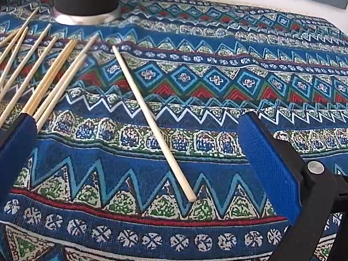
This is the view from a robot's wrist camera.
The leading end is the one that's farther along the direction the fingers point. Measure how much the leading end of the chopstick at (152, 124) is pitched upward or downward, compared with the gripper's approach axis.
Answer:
upward by 16°
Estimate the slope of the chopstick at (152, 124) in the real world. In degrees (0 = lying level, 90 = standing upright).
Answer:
2°
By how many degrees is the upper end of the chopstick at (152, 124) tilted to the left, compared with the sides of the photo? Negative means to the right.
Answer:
27
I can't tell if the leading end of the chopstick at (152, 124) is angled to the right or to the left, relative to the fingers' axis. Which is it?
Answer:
to the left
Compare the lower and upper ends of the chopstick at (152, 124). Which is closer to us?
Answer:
the lower end
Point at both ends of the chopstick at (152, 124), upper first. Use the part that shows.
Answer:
(113, 45) and (193, 201)
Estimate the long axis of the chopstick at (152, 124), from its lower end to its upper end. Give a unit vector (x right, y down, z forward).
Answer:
(-0.42, -0.72, 0.55)
